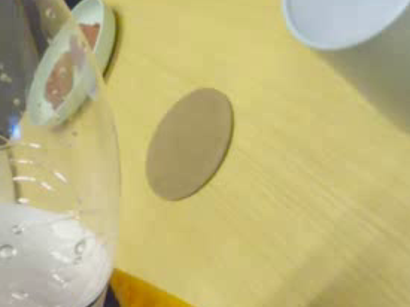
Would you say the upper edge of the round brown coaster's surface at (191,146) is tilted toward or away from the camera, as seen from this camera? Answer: away
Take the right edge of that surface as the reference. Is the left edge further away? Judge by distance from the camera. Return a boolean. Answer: true
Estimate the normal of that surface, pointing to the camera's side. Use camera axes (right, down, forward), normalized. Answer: (-0.71, -0.33, -0.62)
